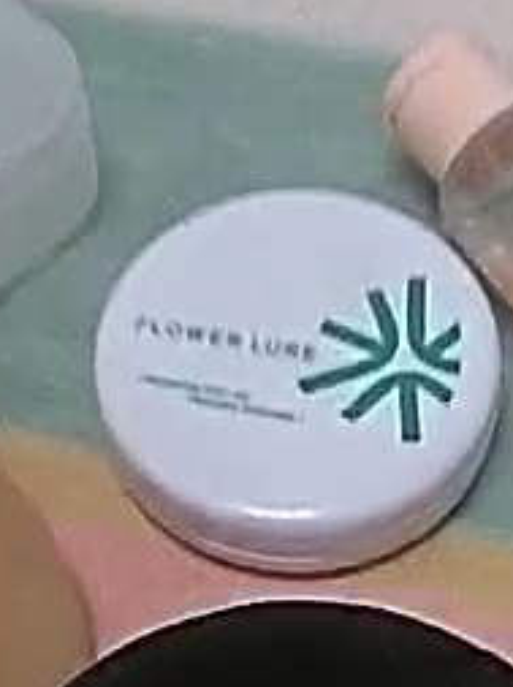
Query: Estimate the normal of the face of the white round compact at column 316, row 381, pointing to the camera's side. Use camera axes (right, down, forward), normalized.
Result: [-0.05, -0.53, -0.85]
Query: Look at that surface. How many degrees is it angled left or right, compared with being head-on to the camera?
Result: left by 1 degree
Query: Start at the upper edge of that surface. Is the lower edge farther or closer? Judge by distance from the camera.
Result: closer
